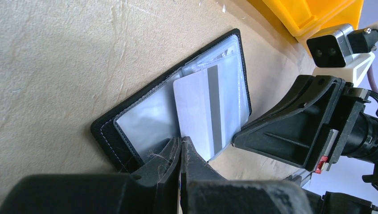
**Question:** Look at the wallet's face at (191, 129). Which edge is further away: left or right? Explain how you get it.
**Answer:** Normal (right, down, forward): x=0.67, y=0.20, z=-0.72
Result: Right

